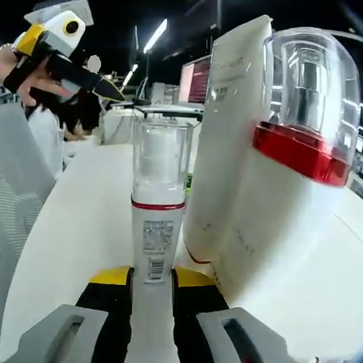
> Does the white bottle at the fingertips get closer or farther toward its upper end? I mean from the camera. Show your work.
Ends: upper column 162, row 120; lower column 152, row 282
Axis, lower to upper (right, down, forward): x=0.10, y=-0.94, z=-0.33
Result: Closer.
